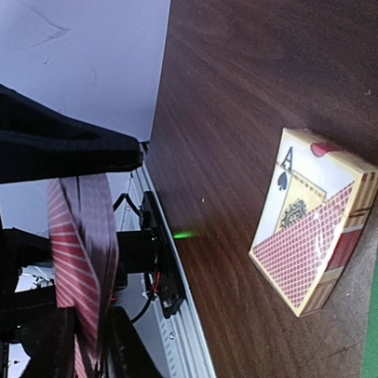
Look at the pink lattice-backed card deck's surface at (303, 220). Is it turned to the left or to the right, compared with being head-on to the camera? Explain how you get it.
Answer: Normal (right, down, forward): [-0.91, 0.04, -0.41]
Result: Left.
